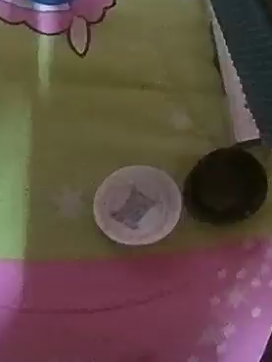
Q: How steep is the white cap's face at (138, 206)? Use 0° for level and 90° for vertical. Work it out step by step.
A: Normal (right, down, forward): x=0.11, y=-0.21, z=-0.97
Up: x=0.13, y=-0.14, z=-0.98
Result: 4 degrees.
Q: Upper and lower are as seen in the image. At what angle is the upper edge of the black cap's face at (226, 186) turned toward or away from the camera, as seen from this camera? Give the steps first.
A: Normal (right, down, forward): x=0.12, y=-0.02, z=-0.99
Result: 1 degree away.
